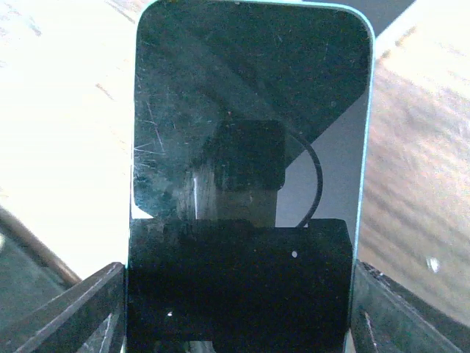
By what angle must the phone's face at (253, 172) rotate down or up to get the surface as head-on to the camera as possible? turn it up by 3°
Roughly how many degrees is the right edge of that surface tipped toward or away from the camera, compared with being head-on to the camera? away by 5°
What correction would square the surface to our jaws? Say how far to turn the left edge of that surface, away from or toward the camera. turn it away from the camera by 2°
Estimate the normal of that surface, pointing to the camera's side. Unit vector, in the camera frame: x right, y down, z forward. (0.02, 0.07, -1.00)
